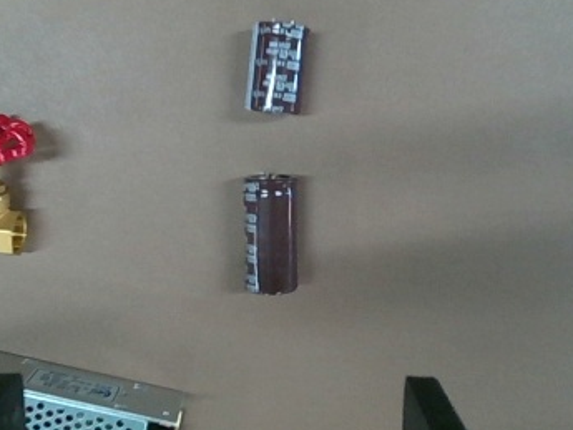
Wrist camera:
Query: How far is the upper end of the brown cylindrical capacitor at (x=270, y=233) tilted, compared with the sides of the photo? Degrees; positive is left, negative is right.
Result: -1
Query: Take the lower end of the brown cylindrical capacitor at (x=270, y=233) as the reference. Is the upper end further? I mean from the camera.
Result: No
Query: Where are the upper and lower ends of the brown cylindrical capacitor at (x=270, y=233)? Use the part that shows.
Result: (x=271, y=174) and (x=270, y=293)
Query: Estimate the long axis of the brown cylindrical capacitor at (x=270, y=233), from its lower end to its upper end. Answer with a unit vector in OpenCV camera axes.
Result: (0.02, -0.99, -0.12)
